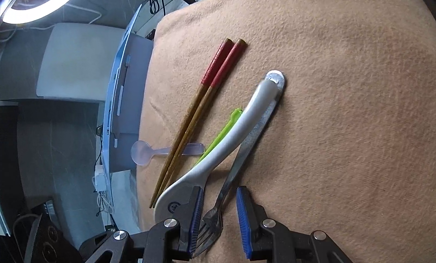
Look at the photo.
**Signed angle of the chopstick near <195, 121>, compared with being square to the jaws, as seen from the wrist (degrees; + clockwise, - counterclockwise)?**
30

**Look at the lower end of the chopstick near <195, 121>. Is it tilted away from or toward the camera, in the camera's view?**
Away

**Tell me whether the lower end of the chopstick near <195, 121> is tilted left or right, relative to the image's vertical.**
Left

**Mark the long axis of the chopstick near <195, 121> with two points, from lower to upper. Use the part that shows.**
<153, 207> and <243, 40>

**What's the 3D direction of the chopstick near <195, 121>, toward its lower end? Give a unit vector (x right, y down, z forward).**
x=-0.49, y=0.79, z=0.36

